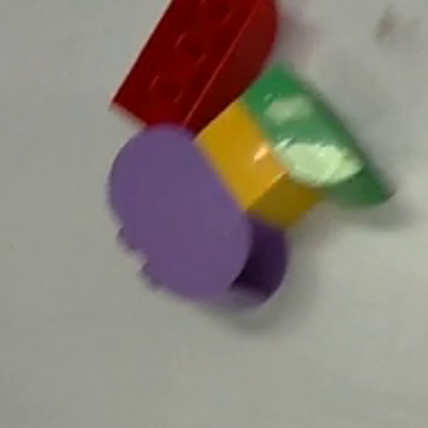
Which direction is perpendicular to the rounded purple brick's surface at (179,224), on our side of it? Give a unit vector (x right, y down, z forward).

[-0.45, -0.20, -0.87]

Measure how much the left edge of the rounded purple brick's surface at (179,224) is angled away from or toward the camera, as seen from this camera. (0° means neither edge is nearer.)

30° away from the camera

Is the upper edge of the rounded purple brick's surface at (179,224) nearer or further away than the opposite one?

Further away

